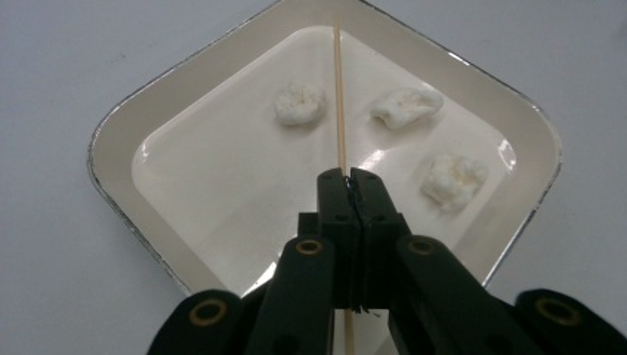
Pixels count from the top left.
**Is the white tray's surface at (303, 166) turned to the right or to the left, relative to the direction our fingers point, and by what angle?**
2° to the right.

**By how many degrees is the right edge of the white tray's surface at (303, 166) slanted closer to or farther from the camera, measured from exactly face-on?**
0°.

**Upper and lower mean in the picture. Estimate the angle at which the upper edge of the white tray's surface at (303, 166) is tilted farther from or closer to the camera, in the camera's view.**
28° farther from the camera.

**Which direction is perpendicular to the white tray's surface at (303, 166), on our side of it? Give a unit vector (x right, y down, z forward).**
x=0.03, y=-0.44, z=-0.90

